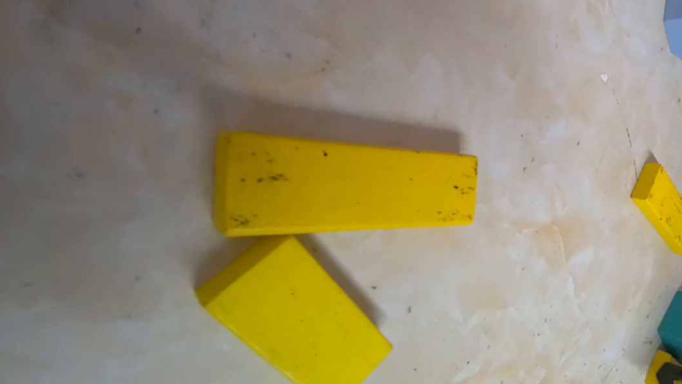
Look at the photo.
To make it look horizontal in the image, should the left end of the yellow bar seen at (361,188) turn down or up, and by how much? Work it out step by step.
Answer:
Ends: left (214,185); right (476,191)
Result: turn it 1 deg down
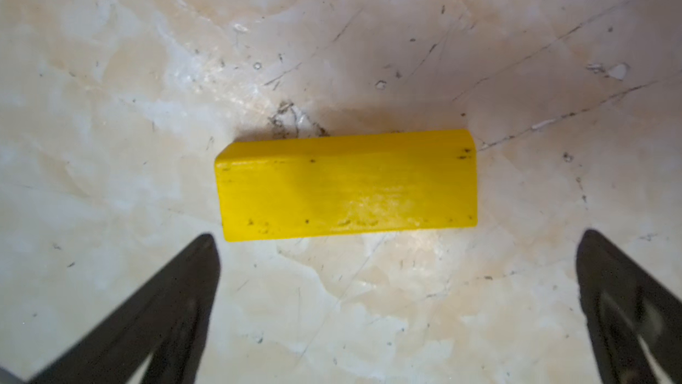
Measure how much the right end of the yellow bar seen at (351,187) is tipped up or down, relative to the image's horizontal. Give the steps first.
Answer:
Ends: right (479,178); left (212,197)
Result: 4 deg up
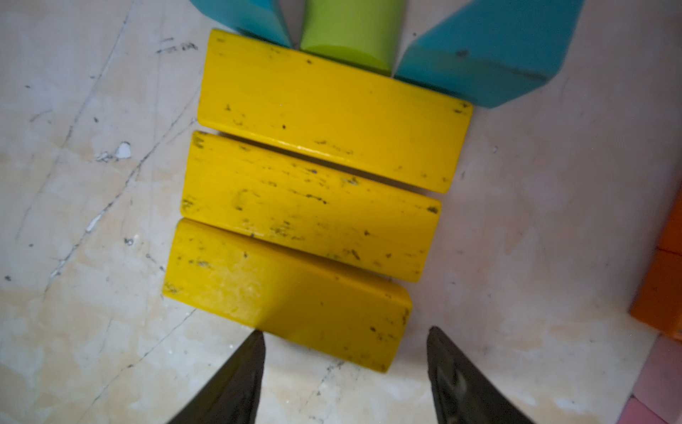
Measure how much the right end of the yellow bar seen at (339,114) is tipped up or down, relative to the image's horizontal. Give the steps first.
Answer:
Ends: right (461,156); left (201,67)
Result: 19 deg down
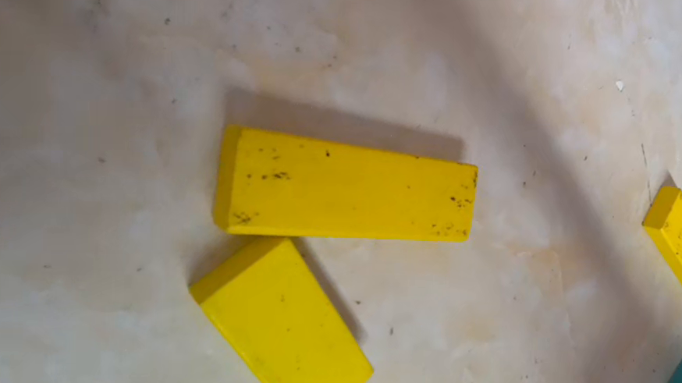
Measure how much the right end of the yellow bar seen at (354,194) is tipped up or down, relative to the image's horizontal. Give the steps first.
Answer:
Ends: right (474,210); left (218,176)
Result: 8 deg down
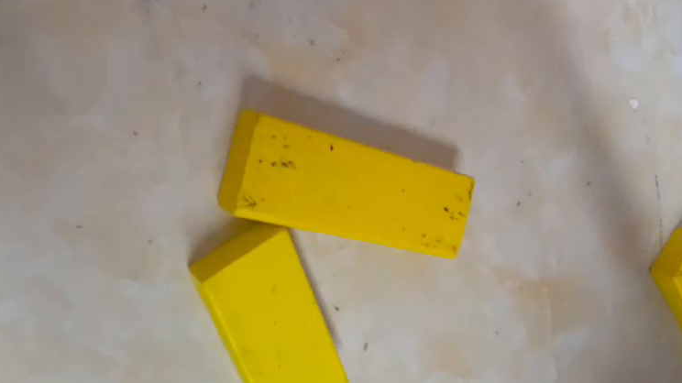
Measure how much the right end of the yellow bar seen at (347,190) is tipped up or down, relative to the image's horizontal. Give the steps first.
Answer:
Ends: right (465,226); left (229,153)
Result: 17 deg down
